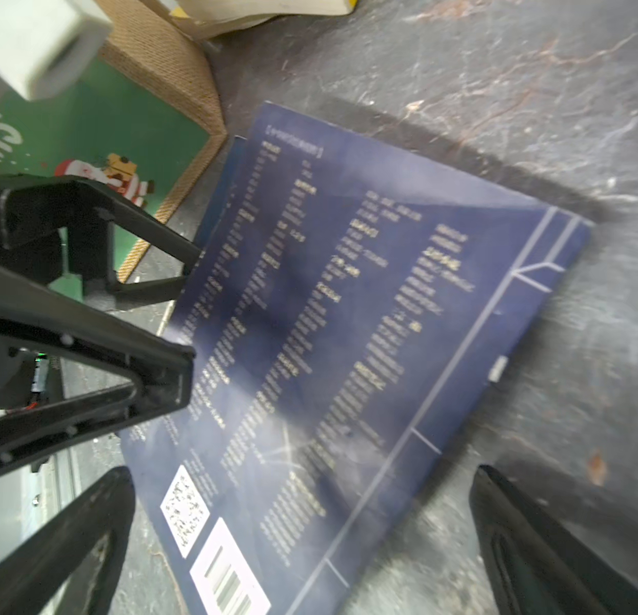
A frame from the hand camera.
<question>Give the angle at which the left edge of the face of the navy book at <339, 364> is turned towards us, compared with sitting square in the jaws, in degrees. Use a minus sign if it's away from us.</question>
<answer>-36</answer>
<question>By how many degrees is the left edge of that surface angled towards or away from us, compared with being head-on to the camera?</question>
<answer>Away by 31 degrees.</answer>
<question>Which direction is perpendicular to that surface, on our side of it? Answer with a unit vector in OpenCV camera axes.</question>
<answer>(-0.56, -0.13, -0.82)</answer>
